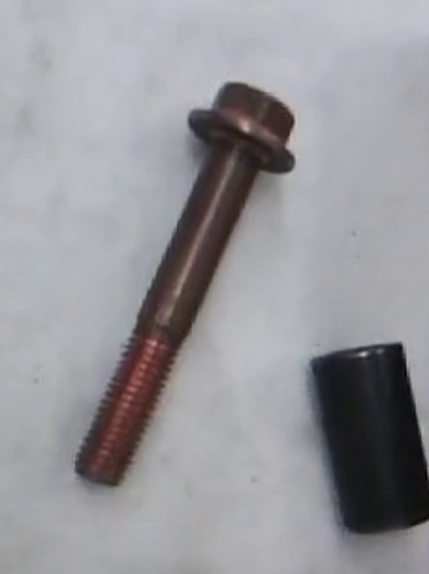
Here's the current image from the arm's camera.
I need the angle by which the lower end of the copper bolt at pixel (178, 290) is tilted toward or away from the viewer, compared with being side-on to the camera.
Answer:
Toward by 7°
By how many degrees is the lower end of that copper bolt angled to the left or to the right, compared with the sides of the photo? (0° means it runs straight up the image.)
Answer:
Left by 24°
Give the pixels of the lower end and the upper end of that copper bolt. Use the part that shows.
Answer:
(92, 482) and (267, 92)
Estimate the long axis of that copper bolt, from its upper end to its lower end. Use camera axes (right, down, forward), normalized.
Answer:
(-0.41, 0.90, -0.13)
